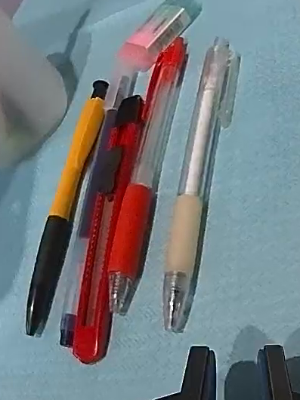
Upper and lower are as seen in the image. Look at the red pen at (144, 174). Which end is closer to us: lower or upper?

the lower end

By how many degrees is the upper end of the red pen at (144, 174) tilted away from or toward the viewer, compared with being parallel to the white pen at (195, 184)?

away from the viewer by 2°

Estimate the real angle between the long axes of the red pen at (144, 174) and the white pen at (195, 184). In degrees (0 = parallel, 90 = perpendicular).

2°

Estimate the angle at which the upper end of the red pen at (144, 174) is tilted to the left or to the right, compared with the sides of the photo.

to the right by 13°

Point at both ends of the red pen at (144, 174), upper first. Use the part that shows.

(179, 38) and (115, 312)

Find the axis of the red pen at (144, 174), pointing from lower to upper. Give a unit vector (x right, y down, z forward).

x=0.18, y=-0.86, z=0.48

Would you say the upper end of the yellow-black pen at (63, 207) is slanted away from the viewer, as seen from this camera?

yep

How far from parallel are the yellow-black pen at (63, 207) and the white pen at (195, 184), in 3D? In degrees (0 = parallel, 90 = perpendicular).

2°

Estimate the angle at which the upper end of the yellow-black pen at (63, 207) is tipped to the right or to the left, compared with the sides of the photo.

to the right by 16°

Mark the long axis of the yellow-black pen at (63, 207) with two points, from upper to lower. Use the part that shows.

(103, 81) and (32, 336)

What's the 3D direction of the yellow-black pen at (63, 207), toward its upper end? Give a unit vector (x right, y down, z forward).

x=0.19, y=-0.88, z=0.43

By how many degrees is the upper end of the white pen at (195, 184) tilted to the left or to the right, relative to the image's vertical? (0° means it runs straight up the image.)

to the right by 11°

